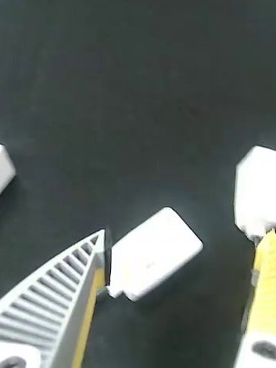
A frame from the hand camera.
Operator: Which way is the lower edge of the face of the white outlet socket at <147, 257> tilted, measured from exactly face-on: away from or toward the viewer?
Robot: Toward.
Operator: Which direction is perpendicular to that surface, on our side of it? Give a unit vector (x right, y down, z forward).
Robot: [0.06, -0.45, -0.89]
